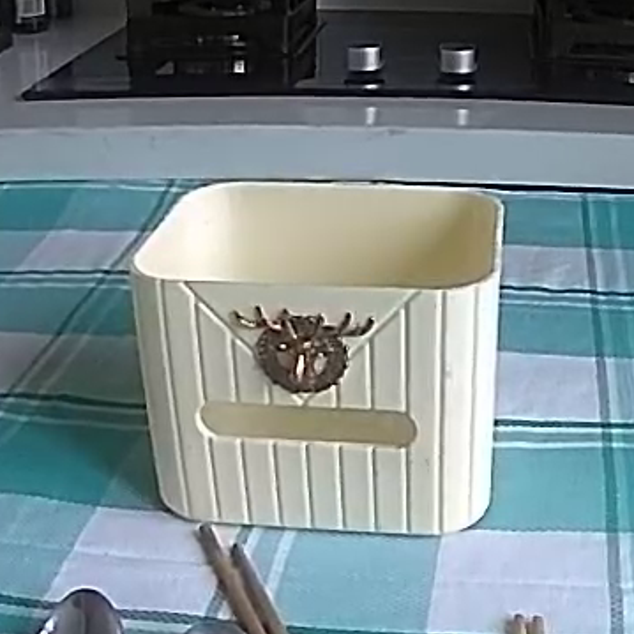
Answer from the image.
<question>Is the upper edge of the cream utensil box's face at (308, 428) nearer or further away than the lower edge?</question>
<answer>Nearer</answer>
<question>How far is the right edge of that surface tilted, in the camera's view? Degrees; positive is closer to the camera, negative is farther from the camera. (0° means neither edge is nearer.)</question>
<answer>12</answer>
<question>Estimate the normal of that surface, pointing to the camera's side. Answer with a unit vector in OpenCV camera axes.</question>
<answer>[-0.17, 0.45, -0.88]</answer>
